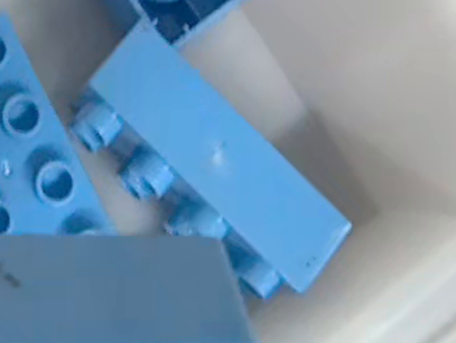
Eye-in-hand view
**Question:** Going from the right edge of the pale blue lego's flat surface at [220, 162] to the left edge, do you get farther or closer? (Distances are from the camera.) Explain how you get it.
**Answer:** Normal (right, down, forward): [0.32, -0.09, -0.94]
Result: Closer

